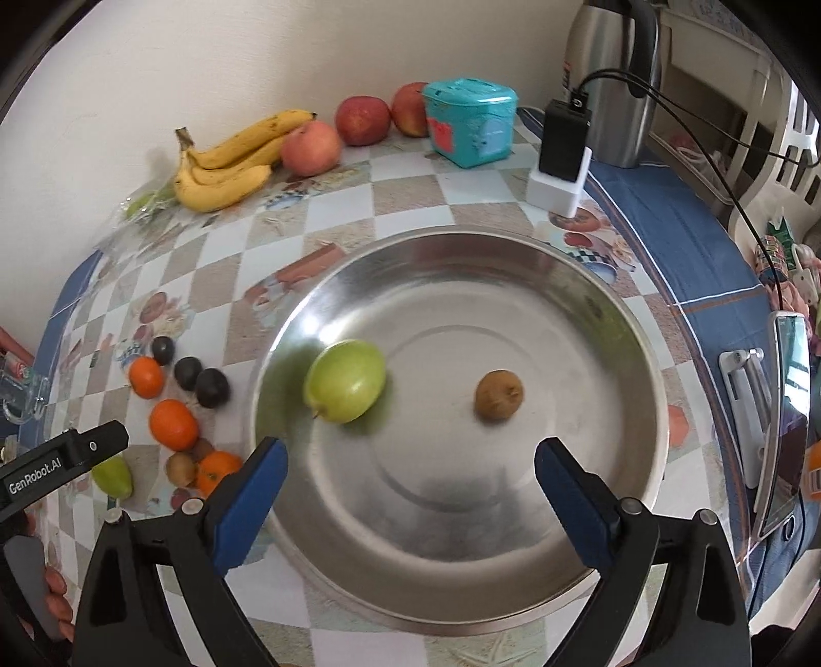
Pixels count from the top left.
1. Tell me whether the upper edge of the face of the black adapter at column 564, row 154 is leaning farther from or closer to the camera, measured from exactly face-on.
Closer.
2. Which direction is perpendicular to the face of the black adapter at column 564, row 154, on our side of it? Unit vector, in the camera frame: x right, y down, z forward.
(-0.47, 0.80, -0.38)
